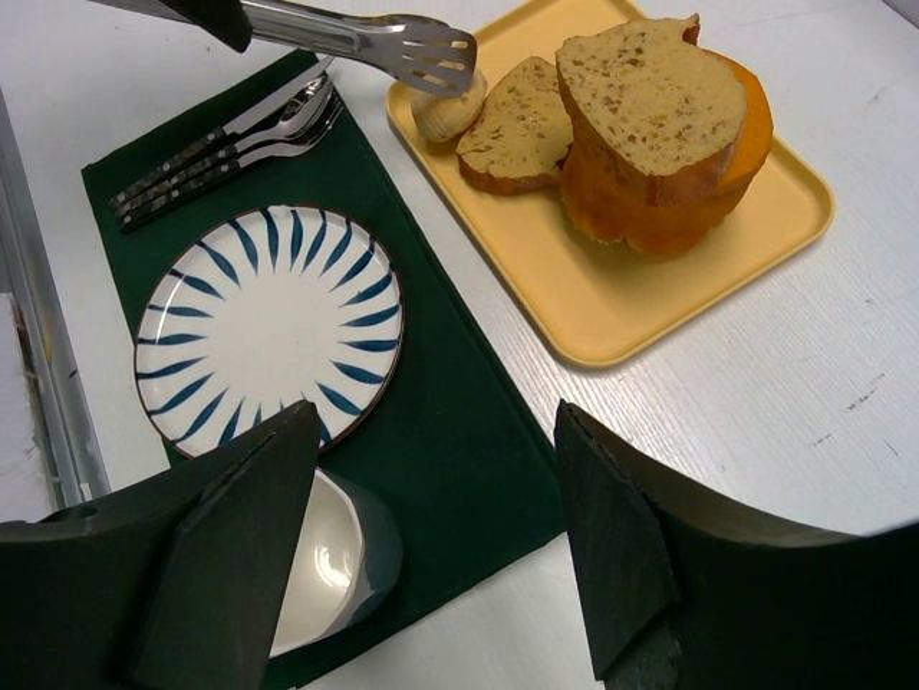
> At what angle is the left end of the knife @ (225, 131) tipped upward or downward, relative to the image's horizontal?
downward by 32 deg
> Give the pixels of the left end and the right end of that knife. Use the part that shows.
(110, 205) and (334, 62)
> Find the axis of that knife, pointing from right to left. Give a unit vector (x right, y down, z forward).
[-0.83, 0.55, -0.05]
